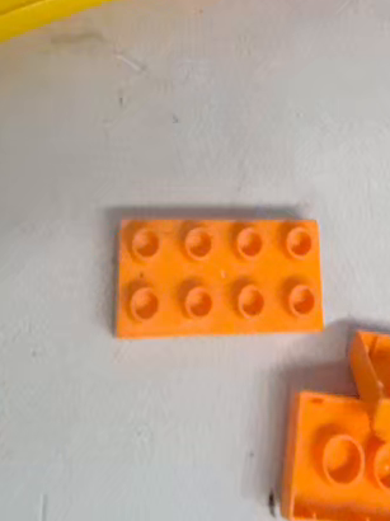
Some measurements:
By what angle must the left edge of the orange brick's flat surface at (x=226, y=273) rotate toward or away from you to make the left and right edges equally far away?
Turn it away from me by 12 deg.
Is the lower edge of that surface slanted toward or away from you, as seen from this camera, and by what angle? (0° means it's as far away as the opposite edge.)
Toward by 7 deg.
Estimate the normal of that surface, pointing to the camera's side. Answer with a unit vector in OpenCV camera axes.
(0.17, -0.12, -0.98)
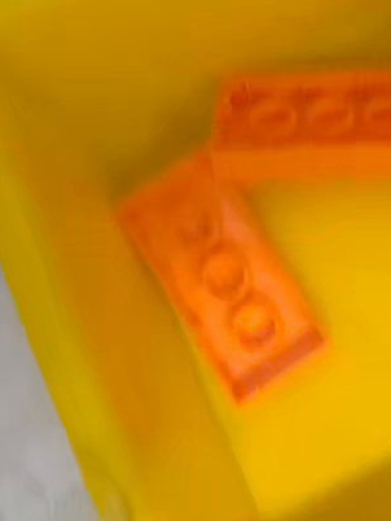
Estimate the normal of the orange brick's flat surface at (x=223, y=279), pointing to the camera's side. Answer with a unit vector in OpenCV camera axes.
(-0.27, -0.16, -0.95)
